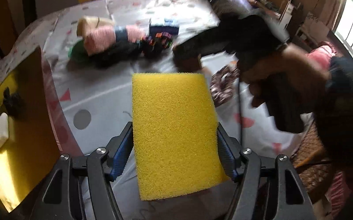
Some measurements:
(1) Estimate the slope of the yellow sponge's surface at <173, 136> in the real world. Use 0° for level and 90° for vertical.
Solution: 6 deg
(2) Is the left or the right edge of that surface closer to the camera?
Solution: Left
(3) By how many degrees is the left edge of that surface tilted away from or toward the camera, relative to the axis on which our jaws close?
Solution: Toward by 8 deg
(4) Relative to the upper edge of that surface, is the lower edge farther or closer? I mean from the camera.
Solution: Closer
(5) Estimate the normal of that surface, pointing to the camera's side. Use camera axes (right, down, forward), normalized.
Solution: [0.18, -0.39, -0.90]
